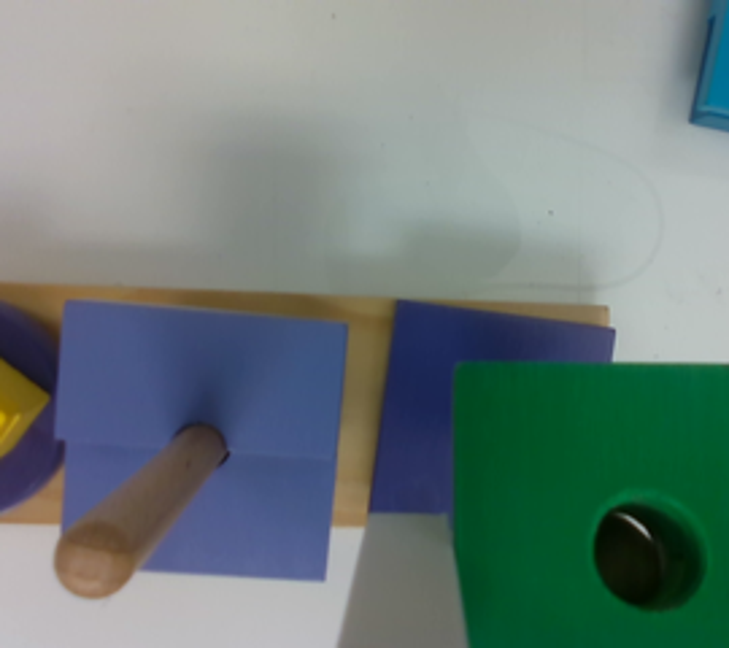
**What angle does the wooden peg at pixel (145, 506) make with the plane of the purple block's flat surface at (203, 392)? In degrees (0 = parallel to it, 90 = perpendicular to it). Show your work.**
Ends: lower (67, 588); upper (216, 430)
Axis, upper to lower (right, down, forward): x=-0.02, y=0.08, z=-1.00
Other normal: x=0.02, y=0.04, z=-1.00
Result: 87°.

